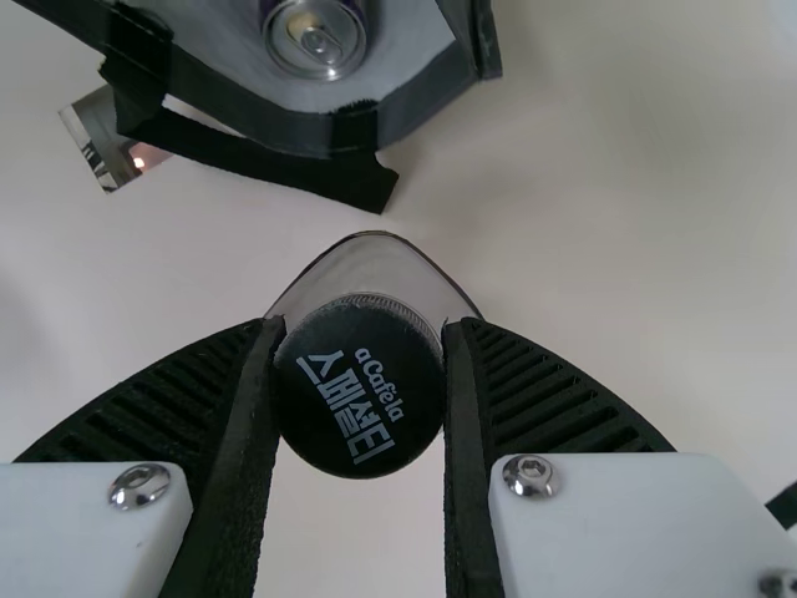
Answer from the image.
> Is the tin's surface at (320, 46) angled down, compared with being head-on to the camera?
yes
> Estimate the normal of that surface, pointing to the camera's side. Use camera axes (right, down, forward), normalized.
x=0.19, y=0.86, z=-0.47
